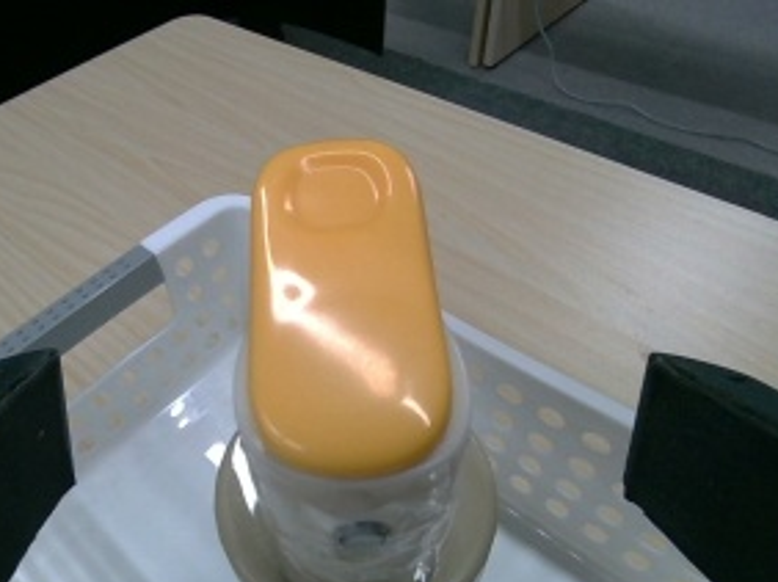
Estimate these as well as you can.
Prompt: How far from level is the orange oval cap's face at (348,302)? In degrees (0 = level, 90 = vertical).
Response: 10°.

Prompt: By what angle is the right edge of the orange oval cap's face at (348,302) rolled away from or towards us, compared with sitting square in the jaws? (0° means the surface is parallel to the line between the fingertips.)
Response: Towards us by 5°.

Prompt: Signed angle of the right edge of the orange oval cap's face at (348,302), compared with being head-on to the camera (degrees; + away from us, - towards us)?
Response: 0

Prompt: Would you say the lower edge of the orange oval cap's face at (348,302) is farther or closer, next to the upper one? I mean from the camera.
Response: Closer.

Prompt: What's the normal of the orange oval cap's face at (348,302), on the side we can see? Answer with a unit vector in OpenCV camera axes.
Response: x=0.06, y=-0.55, z=-0.83

